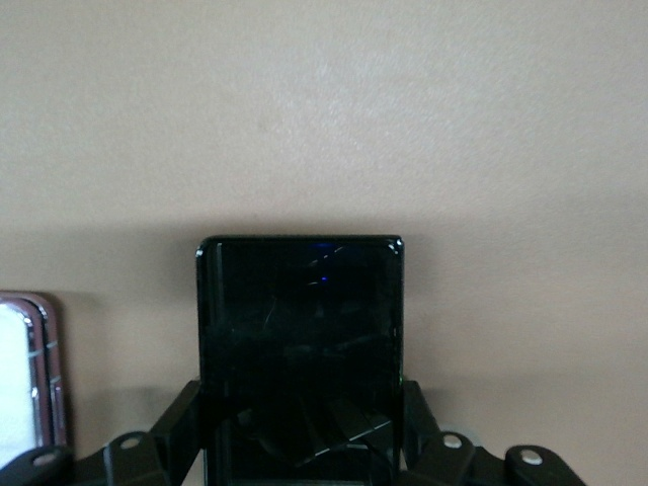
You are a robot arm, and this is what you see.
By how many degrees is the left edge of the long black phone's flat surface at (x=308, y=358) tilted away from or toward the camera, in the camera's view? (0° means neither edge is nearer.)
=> 2° away.
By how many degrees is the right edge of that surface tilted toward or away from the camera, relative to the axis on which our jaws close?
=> 1° away.
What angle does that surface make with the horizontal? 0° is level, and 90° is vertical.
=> 5°.
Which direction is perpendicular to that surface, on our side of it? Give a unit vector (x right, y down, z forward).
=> x=0.00, y=0.06, z=-1.00
